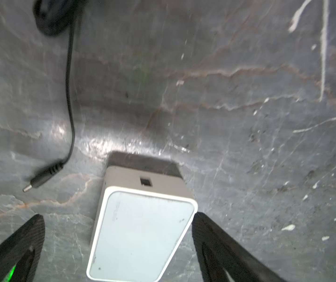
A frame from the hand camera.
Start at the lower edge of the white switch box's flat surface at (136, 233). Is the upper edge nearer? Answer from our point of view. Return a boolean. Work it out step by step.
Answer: Normal (right, down, forward): [0.32, 0.43, -0.85]
Result: True
